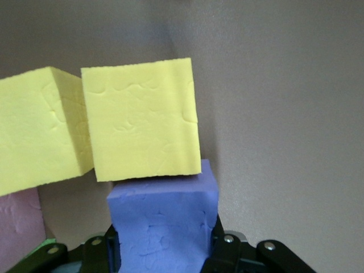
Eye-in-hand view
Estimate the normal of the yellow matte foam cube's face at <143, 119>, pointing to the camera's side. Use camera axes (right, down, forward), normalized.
x=0.01, y=0.08, z=-1.00

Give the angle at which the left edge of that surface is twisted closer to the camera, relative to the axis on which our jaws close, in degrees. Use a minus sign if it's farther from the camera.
0

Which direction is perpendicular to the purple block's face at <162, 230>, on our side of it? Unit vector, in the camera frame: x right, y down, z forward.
x=0.02, y=0.16, z=-0.99

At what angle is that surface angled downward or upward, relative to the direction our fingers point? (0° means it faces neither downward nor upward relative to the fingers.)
3 degrees down

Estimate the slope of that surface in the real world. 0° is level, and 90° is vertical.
5 degrees

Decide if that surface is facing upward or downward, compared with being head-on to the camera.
down

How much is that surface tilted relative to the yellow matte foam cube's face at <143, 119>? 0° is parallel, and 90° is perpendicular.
5 degrees

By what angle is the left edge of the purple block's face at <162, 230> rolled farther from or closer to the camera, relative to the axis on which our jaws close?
1 degree closer

